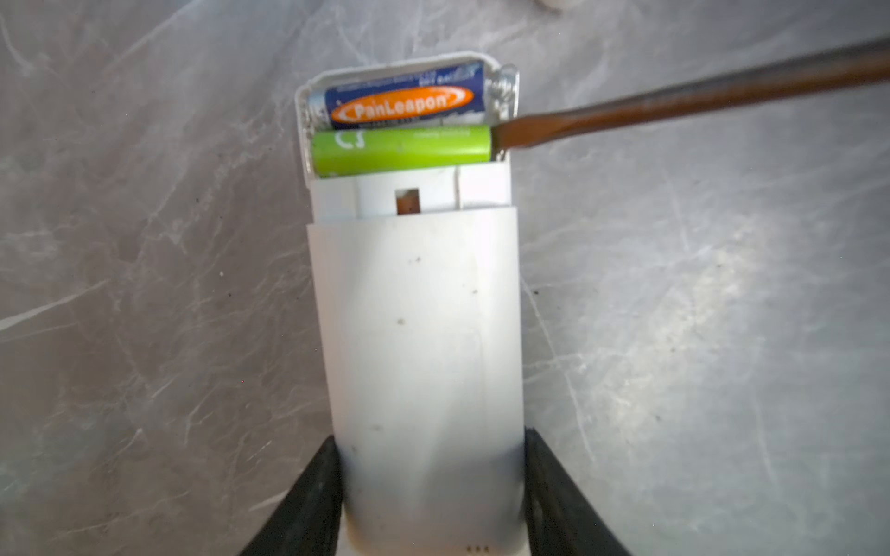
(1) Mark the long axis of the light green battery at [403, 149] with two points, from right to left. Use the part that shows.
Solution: [491, 143] and [312, 156]
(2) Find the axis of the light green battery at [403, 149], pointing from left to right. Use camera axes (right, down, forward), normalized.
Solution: x=1.00, y=-0.04, z=-0.05
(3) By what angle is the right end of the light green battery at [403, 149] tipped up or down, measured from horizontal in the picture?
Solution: 4° up
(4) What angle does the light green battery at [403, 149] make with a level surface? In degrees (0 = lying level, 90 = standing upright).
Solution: 10°
